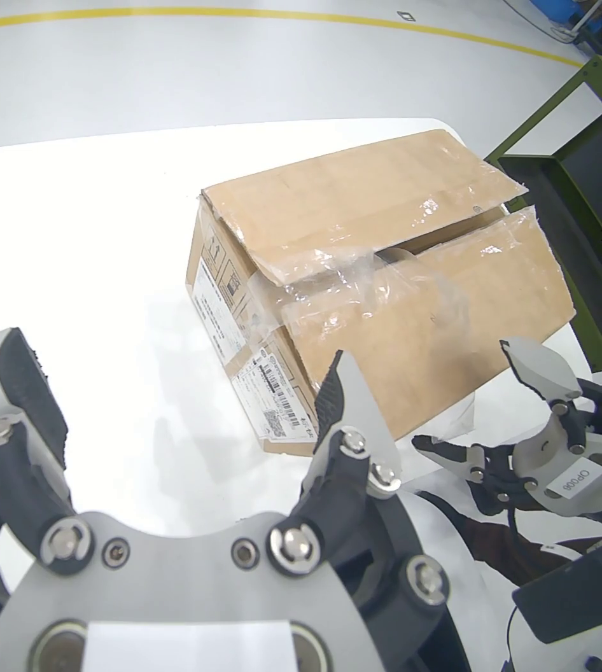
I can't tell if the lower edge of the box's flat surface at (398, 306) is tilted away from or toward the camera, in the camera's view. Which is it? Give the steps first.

Normal (right, down, forward): (0.48, -0.26, -0.84)
Result: Toward

